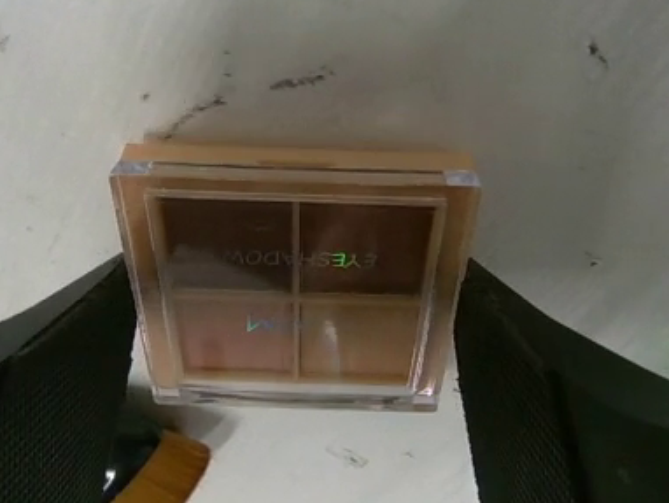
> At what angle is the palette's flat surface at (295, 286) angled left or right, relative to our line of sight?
5° left.
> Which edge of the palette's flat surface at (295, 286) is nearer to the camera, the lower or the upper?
The upper edge.
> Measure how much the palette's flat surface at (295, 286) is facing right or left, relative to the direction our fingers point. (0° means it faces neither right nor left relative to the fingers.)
1° left.
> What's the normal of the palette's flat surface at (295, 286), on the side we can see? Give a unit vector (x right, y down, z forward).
[-0.02, 0.60, -0.80]
